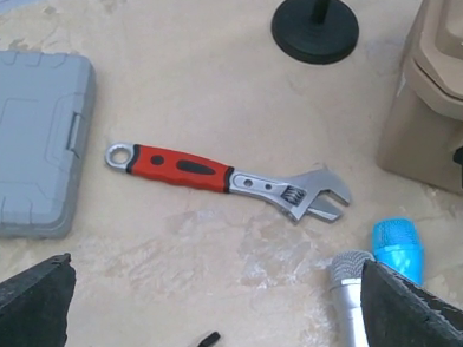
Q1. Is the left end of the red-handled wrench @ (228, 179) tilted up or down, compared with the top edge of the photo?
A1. up

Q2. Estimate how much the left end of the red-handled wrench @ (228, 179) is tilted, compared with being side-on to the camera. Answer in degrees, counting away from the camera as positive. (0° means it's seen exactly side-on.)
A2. 2

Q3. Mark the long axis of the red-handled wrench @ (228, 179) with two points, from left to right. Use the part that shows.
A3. (106, 152) and (349, 205)

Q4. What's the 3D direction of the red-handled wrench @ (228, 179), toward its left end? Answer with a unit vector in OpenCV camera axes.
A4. (-0.98, -0.21, 0.03)

